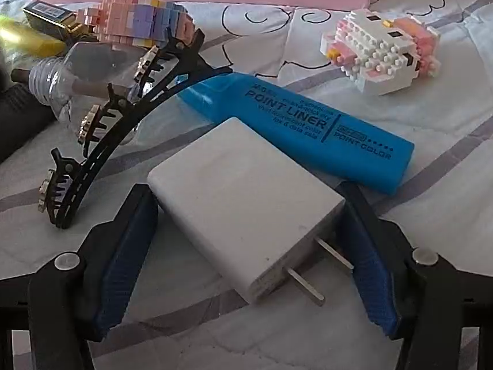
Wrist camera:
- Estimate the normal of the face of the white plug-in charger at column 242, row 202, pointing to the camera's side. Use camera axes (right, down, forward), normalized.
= x=-0.06, y=-0.56, z=-0.82
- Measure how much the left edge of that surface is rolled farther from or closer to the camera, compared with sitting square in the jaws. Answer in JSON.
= {"direction": "farther", "degrees": 4}
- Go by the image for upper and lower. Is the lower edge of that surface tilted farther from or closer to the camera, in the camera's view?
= Closer.
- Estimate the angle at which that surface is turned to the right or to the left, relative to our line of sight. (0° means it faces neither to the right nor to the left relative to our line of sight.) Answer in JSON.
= {"direction": "left", "degrees": 5}
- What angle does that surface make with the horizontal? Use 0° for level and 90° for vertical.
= 2°.
